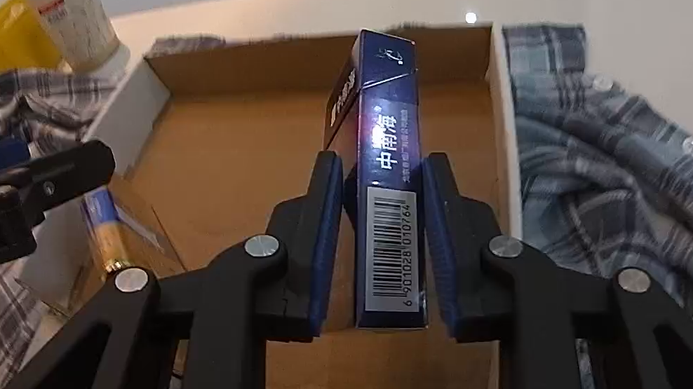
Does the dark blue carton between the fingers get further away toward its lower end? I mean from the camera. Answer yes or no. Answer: no
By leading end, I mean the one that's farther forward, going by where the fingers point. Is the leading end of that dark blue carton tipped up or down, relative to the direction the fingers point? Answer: up
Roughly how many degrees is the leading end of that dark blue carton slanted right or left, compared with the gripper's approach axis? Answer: 2 degrees left
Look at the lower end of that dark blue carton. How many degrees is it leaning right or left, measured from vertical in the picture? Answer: 3 degrees right
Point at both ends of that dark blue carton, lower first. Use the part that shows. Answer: [392, 329] and [376, 30]
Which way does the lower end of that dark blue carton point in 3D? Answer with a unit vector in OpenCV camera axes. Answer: x=0.00, y=0.92, z=-0.40
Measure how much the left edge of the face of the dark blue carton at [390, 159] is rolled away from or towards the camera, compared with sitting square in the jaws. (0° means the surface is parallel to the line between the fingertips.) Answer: 17 degrees towards
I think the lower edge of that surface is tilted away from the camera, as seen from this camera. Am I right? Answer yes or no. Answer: no
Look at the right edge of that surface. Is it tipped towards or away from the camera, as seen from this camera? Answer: away
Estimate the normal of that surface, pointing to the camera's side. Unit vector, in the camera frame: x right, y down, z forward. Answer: x=0.25, y=-0.36, z=-0.90
